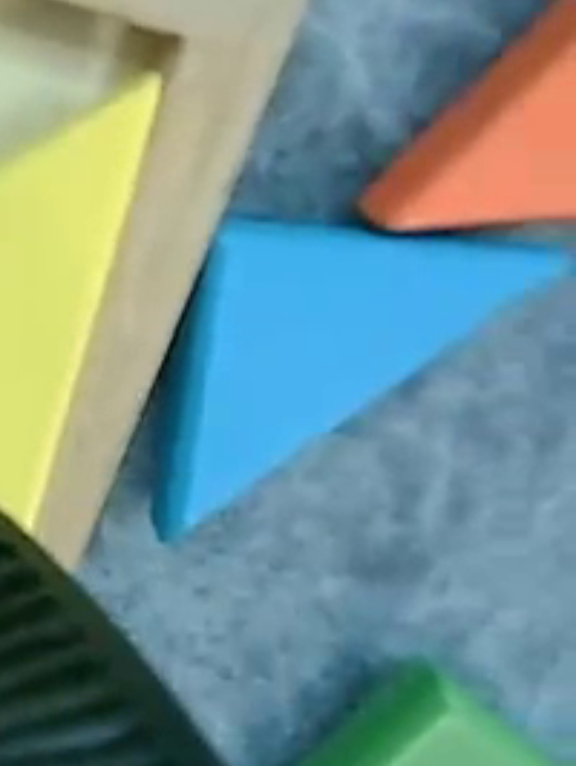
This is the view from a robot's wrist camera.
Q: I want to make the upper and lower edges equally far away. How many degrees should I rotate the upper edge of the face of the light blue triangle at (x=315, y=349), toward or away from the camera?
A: Turn it 19° away from the camera.
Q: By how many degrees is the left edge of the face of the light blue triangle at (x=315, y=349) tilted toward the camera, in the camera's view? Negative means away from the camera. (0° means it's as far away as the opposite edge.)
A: 22
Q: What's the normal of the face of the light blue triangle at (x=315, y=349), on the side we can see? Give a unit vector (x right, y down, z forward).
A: x=0.34, y=0.33, z=-0.88
